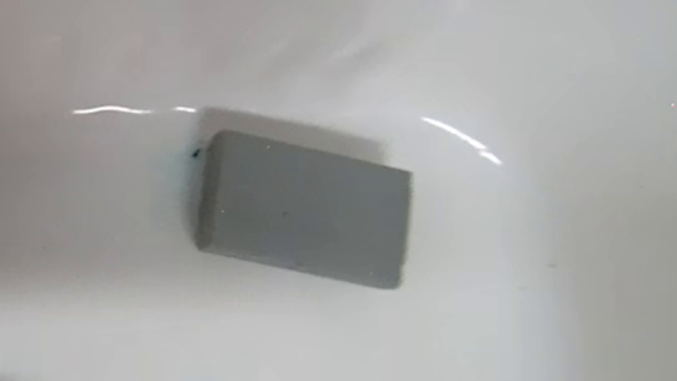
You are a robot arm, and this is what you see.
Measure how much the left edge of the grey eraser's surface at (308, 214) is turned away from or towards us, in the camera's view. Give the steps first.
Normal (right, down, forward): [0.51, -0.12, -0.85]
Result: 29° towards.
